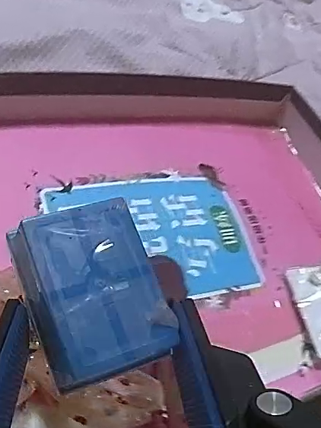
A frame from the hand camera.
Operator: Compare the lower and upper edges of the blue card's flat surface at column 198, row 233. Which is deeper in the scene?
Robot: upper
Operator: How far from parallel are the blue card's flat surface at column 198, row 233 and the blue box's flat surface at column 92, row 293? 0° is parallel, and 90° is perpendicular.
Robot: 10°
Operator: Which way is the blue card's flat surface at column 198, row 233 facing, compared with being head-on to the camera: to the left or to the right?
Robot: right
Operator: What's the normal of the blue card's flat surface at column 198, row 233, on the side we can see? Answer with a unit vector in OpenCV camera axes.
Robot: x=0.33, y=-0.57, z=-0.75
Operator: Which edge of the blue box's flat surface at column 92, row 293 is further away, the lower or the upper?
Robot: upper
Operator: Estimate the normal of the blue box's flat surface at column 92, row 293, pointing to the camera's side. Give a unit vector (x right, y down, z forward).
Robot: x=0.26, y=-0.45, z=-0.86
